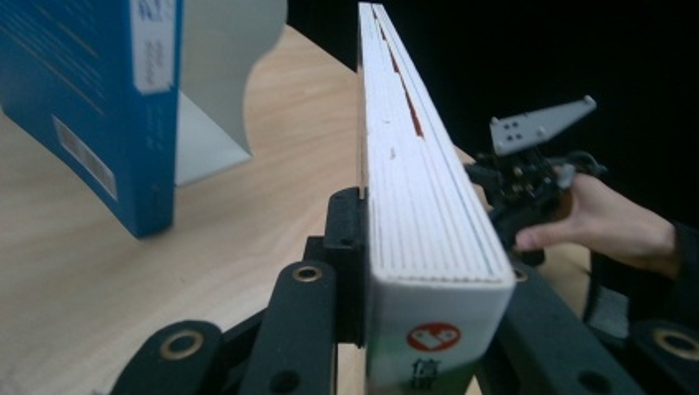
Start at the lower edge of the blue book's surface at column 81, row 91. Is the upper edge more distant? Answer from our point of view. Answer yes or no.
No.
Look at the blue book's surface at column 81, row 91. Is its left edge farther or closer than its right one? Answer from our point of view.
Farther.
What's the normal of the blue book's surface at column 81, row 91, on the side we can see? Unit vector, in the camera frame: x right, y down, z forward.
x=-0.54, y=0.43, z=-0.72
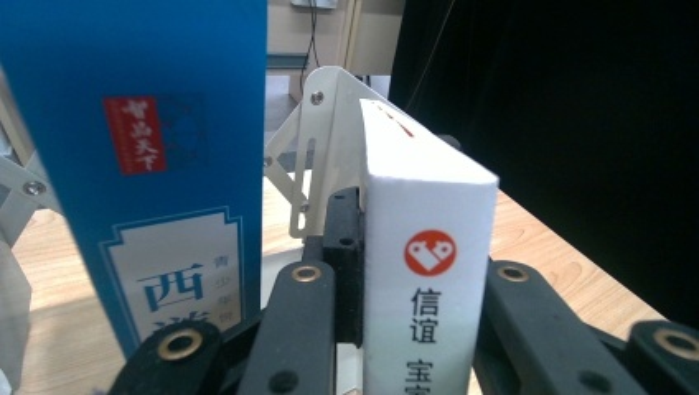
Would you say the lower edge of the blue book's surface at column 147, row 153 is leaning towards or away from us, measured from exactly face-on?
Away.
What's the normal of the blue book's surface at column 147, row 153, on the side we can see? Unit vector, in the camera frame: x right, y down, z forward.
x=0.48, y=0.56, z=-0.68
